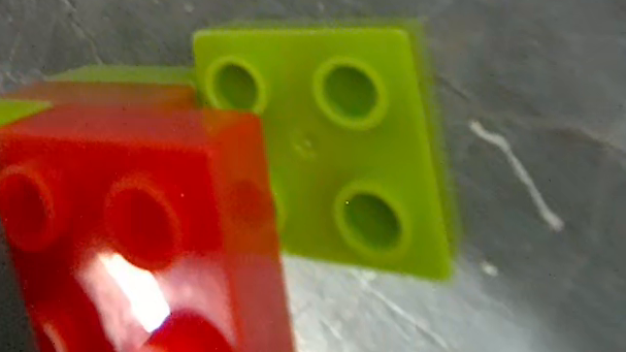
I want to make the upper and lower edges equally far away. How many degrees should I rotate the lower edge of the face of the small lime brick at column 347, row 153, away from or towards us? turn it towards us by 8 deg
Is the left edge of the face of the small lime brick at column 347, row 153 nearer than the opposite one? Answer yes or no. no
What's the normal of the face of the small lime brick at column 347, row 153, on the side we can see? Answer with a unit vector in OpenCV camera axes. x=-0.18, y=0.16, z=-0.97
